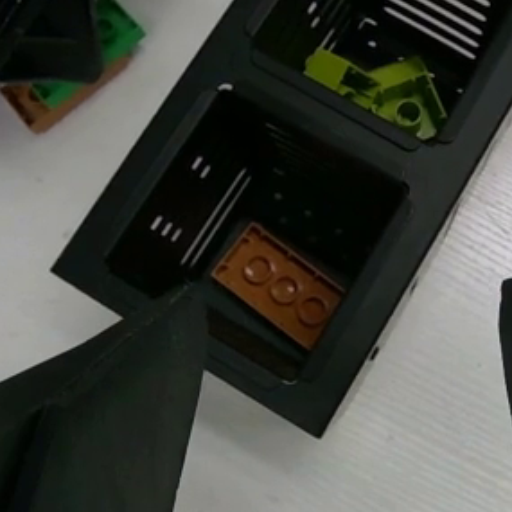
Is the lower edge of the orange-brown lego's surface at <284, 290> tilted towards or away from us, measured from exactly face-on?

towards us

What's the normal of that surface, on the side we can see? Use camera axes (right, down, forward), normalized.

[-0.09, -0.20, -0.97]

